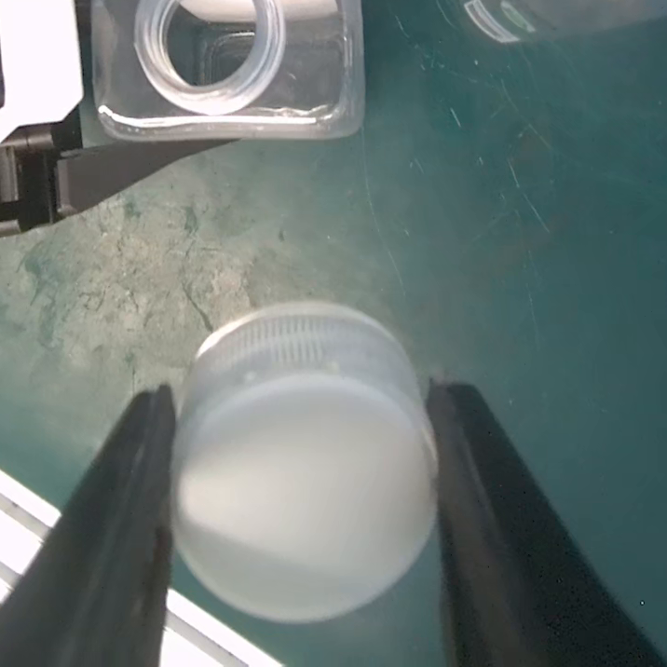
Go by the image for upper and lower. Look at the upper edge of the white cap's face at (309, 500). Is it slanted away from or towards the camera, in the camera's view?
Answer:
towards
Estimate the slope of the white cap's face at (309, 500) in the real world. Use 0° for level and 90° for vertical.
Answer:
11 degrees
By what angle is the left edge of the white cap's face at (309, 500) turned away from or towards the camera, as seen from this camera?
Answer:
4 degrees towards
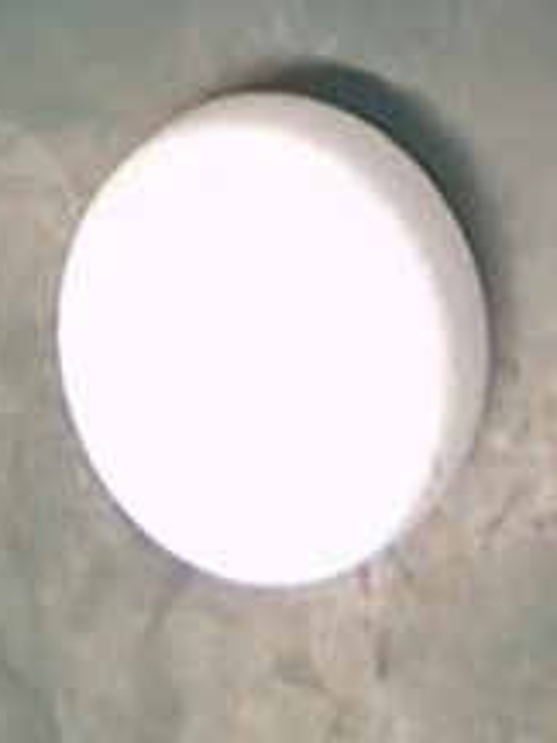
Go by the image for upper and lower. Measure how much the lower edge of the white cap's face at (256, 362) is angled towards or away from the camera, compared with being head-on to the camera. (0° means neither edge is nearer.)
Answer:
12 degrees away
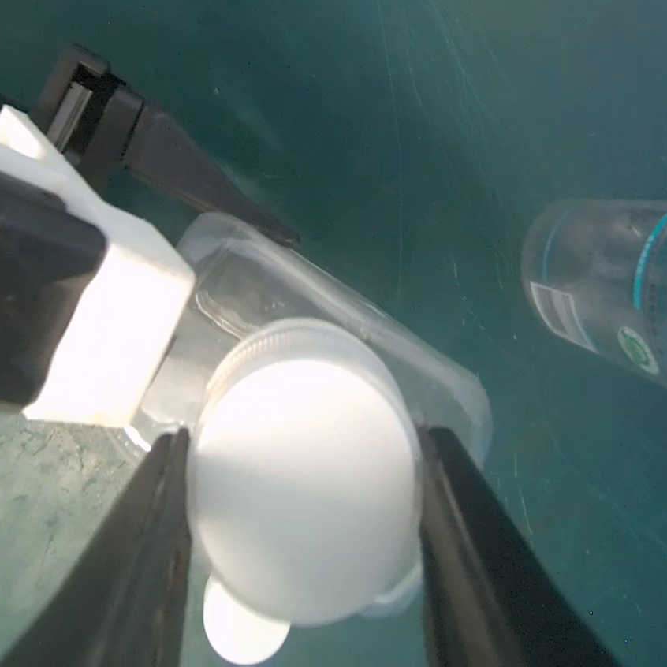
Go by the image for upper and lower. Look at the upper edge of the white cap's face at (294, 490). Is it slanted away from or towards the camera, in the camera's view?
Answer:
towards
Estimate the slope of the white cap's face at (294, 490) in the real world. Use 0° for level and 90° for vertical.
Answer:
7 degrees
